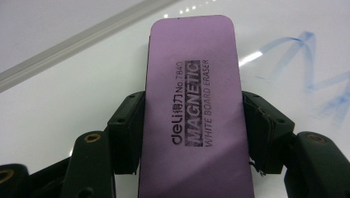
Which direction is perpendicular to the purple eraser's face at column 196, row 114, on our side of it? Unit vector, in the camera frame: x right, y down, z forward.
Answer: x=-0.07, y=-0.31, z=-0.95
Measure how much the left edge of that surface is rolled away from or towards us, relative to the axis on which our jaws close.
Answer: away from us by 4°
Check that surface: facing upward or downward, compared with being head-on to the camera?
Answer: upward
